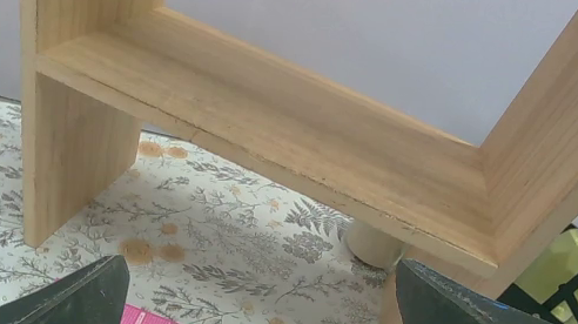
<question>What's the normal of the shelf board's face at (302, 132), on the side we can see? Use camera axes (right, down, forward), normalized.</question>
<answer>x=0.33, y=-0.79, z=-0.51</answer>
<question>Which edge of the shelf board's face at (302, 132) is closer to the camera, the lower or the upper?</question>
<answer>Lower</answer>
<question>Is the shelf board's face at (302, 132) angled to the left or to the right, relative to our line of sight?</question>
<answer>Right</answer>
